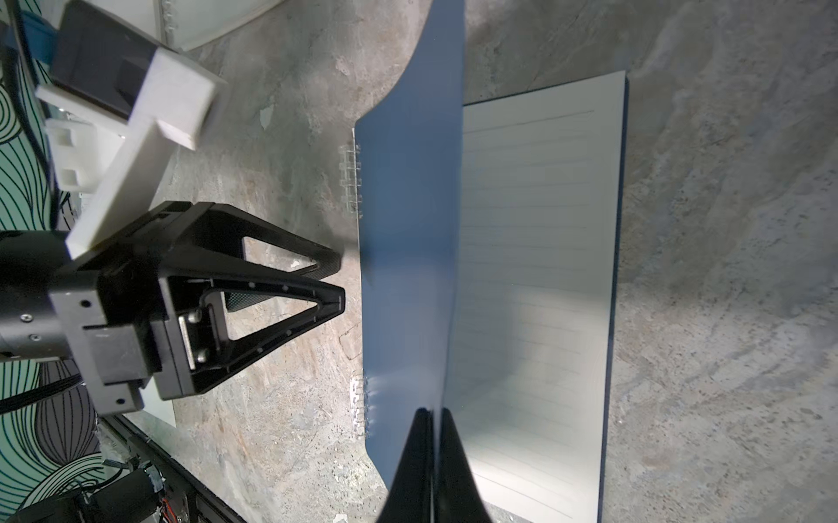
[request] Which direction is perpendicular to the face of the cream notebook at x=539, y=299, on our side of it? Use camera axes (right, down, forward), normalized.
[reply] x=-0.47, y=0.13, z=-0.87
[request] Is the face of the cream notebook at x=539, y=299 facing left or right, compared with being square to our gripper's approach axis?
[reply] left
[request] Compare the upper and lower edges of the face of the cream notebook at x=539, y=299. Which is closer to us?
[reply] upper
